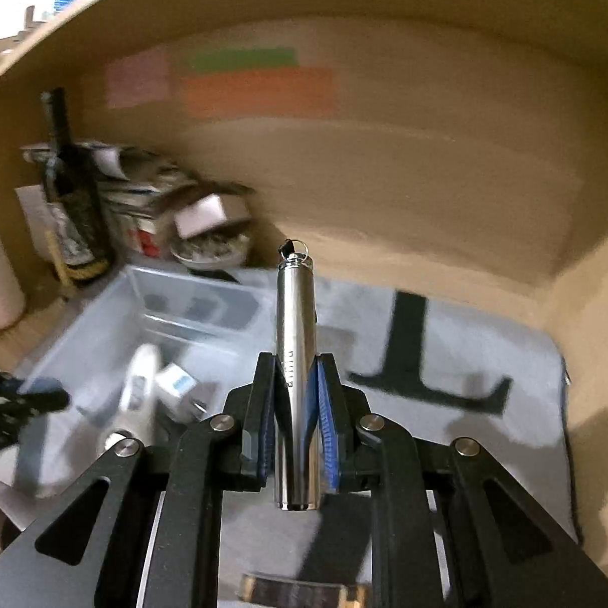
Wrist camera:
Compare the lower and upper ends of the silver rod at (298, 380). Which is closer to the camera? the lower end
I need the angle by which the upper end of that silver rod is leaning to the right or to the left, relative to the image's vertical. to the left by 1°
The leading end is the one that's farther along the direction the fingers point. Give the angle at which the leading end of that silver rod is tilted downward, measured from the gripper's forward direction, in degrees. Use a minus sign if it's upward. -43
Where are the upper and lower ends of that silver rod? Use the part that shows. (296, 248) and (299, 510)
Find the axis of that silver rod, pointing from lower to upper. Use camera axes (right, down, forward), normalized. [-0.02, -0.87, 0.49]
